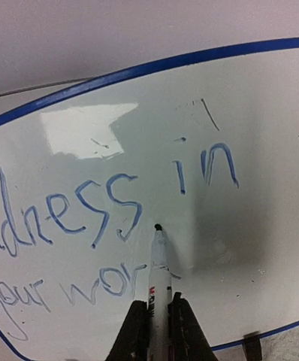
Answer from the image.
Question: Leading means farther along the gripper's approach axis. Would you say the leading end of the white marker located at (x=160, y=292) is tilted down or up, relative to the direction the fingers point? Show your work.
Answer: Ends: upper (x=161, y=224); lower (x=158, y=360)
Axis, lower to upper (right, down, forward): (0.05, -0.30, 0.95)
Fingers: (0.03, -0.44, 0.90)
Result: down

